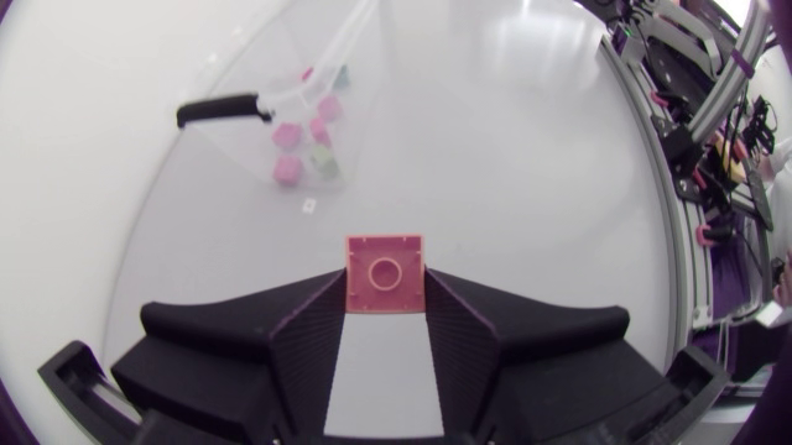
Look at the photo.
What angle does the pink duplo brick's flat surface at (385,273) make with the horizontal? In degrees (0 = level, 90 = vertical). 16°
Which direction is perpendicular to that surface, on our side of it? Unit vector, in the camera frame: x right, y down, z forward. [0.02, -0.16, -0.99]
